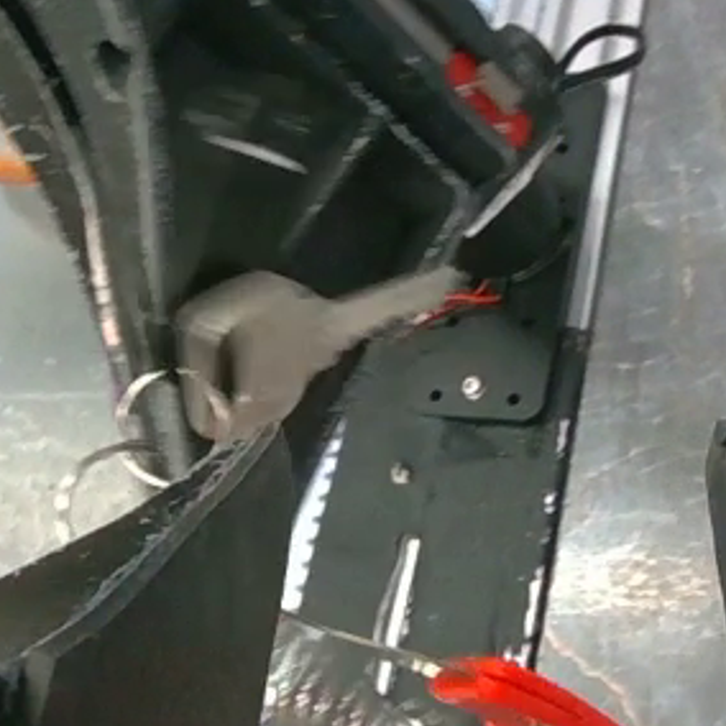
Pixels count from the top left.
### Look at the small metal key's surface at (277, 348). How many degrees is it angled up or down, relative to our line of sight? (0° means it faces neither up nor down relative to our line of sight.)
2 deg up

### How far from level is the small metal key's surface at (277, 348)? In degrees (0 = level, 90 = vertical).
66 deg

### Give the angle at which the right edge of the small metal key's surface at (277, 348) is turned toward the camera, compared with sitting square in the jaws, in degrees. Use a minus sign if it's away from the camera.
-44

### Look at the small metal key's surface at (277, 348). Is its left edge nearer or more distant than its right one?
nearer

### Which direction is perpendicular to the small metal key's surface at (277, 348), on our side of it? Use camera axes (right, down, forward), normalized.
[0.59, -0.02, -0.81]

